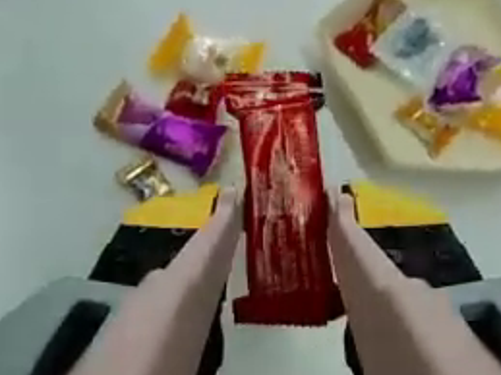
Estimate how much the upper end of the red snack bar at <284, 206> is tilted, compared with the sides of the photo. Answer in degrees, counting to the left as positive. 3
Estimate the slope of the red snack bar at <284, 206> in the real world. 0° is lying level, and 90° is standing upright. 3 degrees.
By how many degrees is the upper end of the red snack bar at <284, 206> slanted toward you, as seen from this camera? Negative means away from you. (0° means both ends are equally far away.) -16
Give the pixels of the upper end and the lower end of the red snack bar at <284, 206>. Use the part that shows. <278, 82> and <291, 327>
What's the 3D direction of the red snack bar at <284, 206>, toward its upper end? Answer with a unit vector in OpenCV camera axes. (0.00, -0.95, 0.30)
